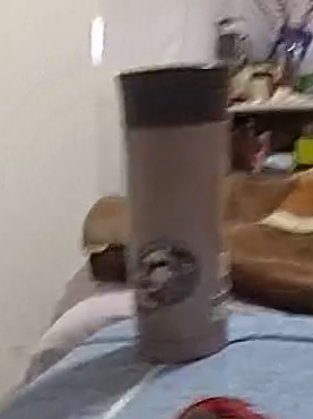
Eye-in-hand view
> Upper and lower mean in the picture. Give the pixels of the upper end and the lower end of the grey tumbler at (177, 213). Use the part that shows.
(182, 64) and (179, 365)
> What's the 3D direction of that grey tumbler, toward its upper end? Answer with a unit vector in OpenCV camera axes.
x=-0.05, y=-0.99, z=-0.14
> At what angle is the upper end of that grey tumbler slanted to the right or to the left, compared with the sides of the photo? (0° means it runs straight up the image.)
0°
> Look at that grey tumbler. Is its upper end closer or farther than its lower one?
closer
